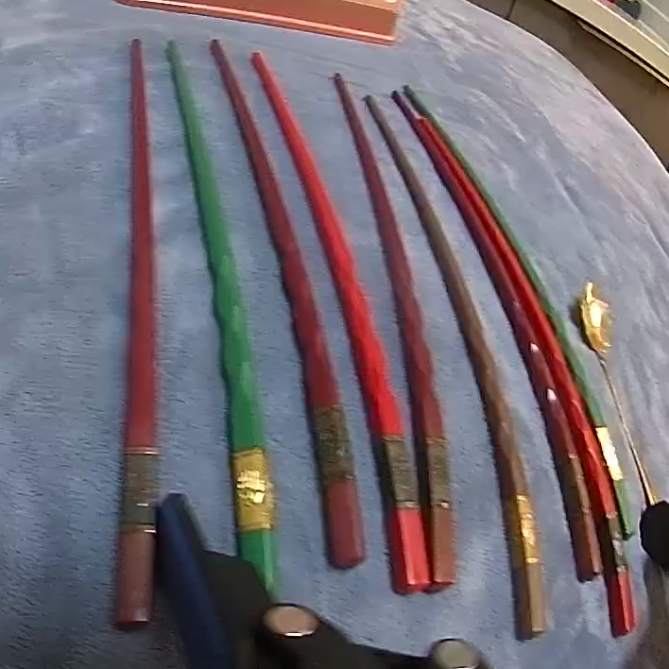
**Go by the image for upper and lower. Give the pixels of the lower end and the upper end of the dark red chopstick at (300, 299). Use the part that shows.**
(349, 567) and (213, 40)

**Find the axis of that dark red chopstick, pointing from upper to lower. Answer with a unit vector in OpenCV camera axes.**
(0.22, 0.80, -0.55)

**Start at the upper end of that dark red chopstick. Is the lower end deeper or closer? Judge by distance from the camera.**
Closer

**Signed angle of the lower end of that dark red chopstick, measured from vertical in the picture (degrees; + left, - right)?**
-14

